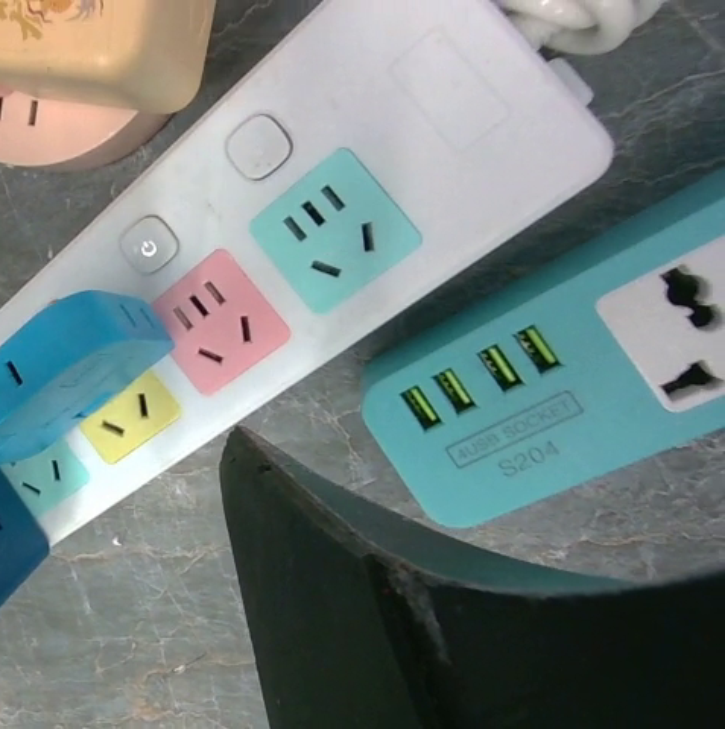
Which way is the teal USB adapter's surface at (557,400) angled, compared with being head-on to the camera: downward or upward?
Downward

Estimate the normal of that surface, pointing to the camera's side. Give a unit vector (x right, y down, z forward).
[0.00, 0.21, -0.98]

